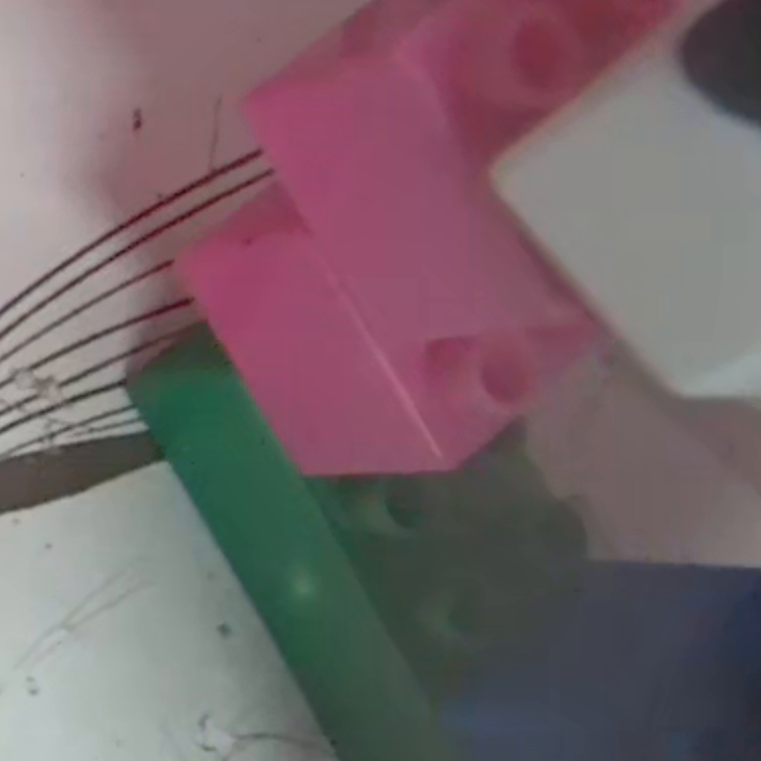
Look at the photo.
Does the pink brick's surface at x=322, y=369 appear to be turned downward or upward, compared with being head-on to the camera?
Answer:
Downward
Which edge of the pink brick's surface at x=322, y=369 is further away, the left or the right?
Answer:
The left edge
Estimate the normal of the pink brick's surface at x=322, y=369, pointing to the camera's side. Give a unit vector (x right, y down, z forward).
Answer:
[-0.58, 0.48, -0.66]
